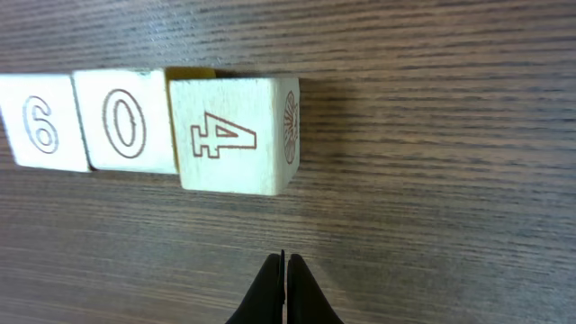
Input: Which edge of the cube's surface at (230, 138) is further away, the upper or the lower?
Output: lower
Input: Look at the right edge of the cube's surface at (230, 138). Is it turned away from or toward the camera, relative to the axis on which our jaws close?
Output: toward
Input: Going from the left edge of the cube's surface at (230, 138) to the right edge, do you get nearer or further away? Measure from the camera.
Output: nearer
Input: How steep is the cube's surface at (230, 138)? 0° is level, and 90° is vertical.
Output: 1 deg
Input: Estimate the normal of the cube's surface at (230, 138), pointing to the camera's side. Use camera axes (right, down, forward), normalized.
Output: (-0.22, 0.29, -0.93)
